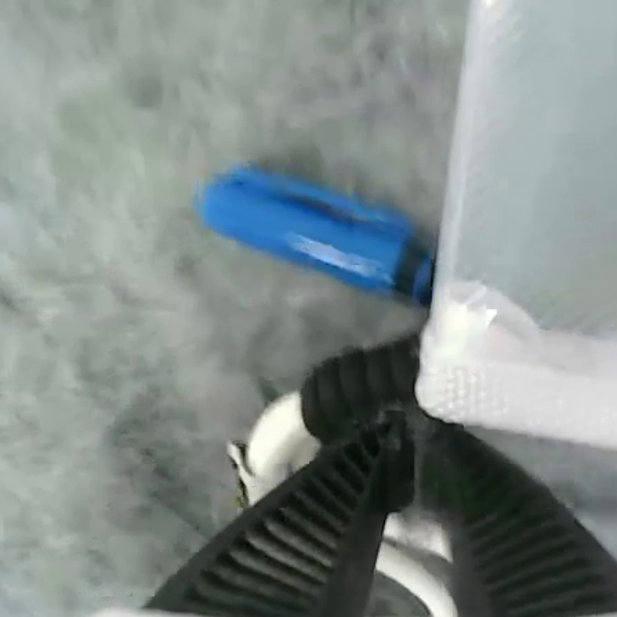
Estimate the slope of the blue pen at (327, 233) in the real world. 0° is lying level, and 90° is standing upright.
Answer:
1 degree.
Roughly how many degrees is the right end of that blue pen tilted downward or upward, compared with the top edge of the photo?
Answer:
Down by 21 degrees.
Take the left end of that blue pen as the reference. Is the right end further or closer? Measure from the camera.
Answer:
Closer.
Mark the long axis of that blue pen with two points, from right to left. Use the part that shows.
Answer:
(437, 275) and (204, 188)
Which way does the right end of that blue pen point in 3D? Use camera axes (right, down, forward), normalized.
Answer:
[0.88, 0.35, -0.31]
